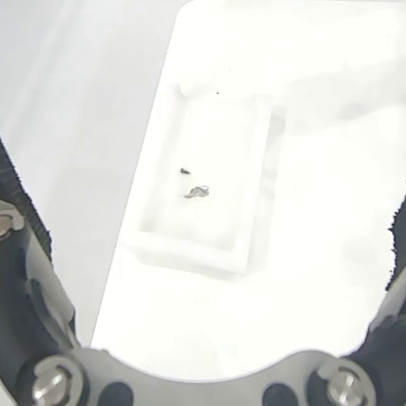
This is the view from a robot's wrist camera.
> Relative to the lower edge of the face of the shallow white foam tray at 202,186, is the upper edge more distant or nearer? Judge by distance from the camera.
more distant
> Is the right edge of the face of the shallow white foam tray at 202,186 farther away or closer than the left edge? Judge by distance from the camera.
closer
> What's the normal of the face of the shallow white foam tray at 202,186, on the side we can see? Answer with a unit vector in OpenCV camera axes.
(-0.13, -0.37, -0.92)
